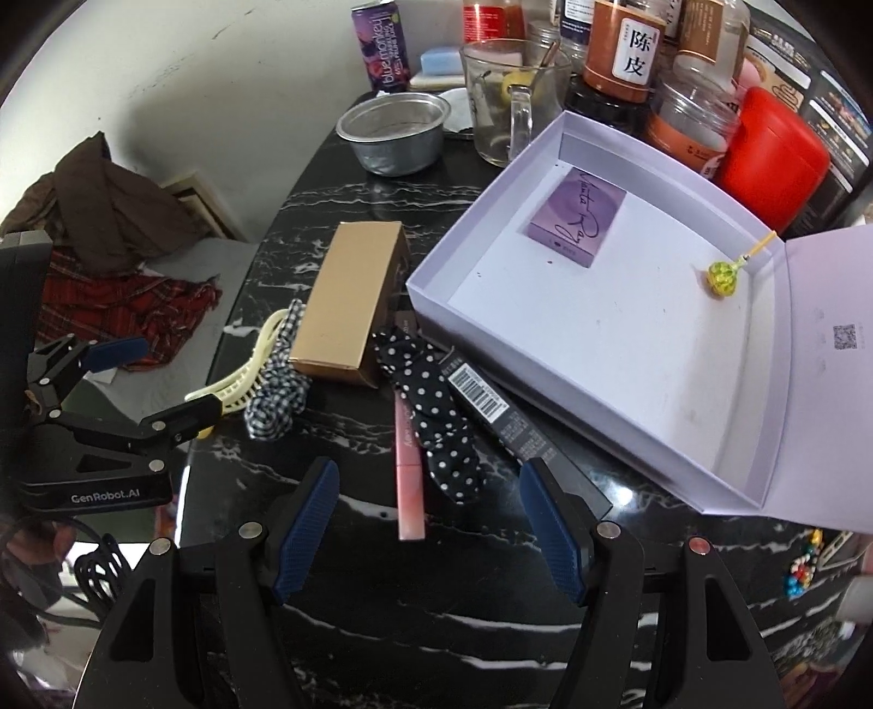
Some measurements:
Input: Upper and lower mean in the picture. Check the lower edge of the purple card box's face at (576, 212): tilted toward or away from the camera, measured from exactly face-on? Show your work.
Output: Normal (right, down, forward): x=-0.13, y=-0.37, z=-0.92
Result: Toward the camera
